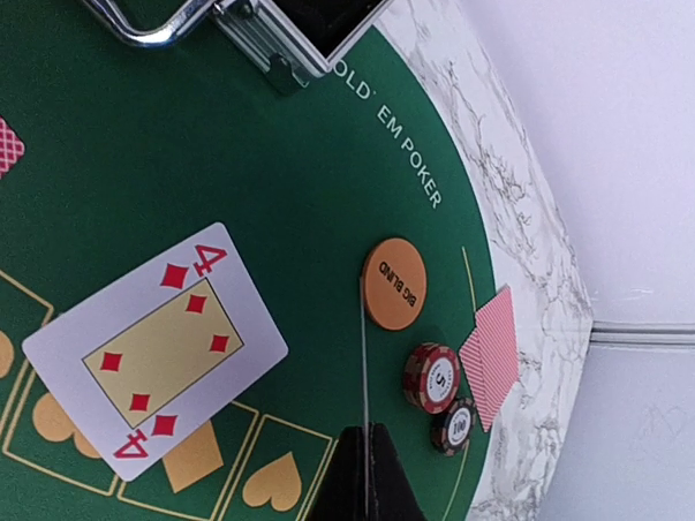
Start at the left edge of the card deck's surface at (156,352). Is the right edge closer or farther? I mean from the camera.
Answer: Farther.
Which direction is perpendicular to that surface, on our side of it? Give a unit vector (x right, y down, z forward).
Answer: (0.66, -0.03, -0.75)
